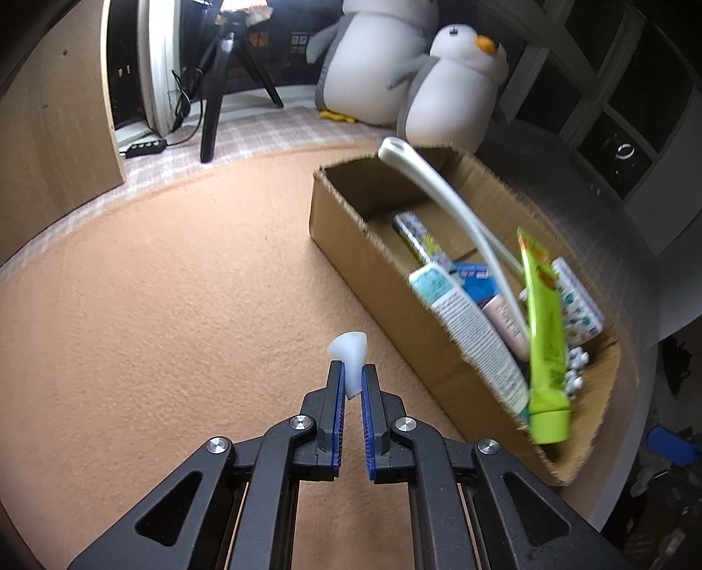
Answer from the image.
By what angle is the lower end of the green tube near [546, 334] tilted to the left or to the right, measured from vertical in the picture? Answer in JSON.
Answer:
{"direction": "right", "degrees": 5}
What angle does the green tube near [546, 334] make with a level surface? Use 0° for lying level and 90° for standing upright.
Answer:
4°
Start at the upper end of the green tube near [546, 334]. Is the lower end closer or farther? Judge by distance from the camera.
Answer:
closer
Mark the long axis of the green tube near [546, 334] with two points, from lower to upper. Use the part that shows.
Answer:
[545, 444] and [527, 226]
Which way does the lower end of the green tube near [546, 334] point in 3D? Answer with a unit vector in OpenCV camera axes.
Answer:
x=-0.21, y=0.84, z=-0.50
